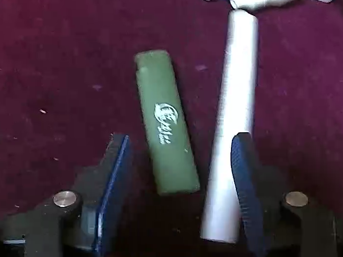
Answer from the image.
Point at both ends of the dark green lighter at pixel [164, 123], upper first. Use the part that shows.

[150, 50] and [179, 195]

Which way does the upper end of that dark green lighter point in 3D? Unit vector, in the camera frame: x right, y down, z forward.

x=-0.19, y=-0.93, z=0.30

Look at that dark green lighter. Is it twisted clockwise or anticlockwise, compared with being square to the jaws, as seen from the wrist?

anticlockwise

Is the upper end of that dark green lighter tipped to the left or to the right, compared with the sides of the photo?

left

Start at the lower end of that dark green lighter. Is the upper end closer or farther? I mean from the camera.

farther

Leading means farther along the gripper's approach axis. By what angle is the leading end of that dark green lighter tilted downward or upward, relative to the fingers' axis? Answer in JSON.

{"direction": "up", "degrees": 45}

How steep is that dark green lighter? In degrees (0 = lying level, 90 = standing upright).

2°

